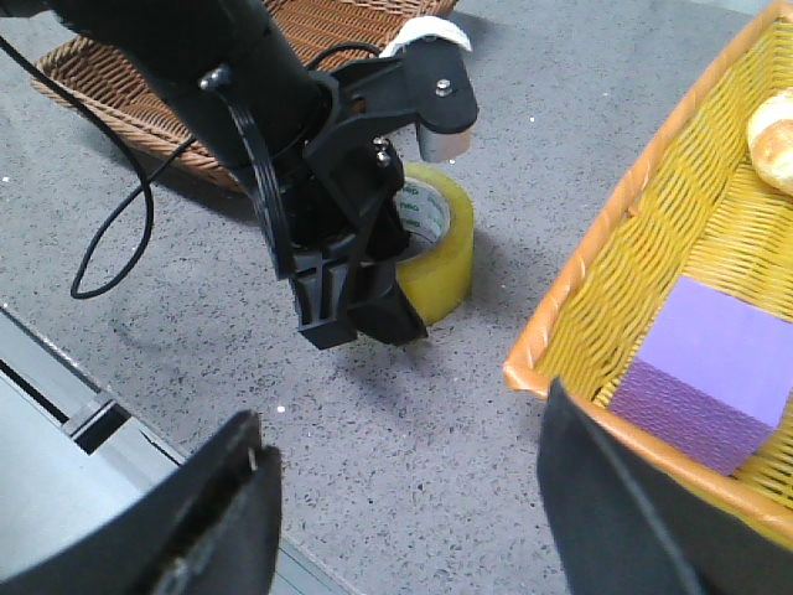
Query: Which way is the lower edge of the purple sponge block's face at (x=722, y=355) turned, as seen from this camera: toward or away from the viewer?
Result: toward the viewer
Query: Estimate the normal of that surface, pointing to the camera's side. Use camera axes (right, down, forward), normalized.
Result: [0.00, -0.62, -0.78]
